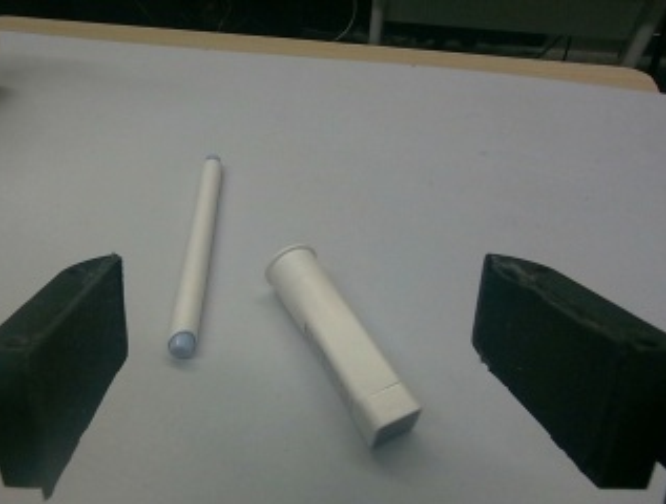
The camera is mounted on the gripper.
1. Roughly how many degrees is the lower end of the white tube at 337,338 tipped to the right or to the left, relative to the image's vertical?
33° right
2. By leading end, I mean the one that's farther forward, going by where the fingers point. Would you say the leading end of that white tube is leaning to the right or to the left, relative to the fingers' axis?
Left
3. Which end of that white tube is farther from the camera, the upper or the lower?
Upper
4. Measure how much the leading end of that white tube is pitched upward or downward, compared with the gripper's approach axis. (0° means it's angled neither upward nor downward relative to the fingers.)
26° up
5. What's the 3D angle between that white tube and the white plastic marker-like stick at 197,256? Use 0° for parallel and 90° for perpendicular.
24°
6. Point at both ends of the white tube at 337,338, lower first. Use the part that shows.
400,434 and 280,251
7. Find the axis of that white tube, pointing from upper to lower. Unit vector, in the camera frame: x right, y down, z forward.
[0.49, 0.64, -0.60]
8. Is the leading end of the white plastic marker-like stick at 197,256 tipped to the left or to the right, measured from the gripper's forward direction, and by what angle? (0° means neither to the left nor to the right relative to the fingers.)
2° right
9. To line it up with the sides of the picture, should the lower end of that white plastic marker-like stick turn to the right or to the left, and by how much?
Turn it 10° right
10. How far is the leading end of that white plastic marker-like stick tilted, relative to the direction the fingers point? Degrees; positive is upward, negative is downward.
28
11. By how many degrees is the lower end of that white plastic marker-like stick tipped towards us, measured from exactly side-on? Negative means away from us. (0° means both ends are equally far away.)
47
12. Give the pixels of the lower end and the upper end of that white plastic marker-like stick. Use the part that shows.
180,358 and 215,156
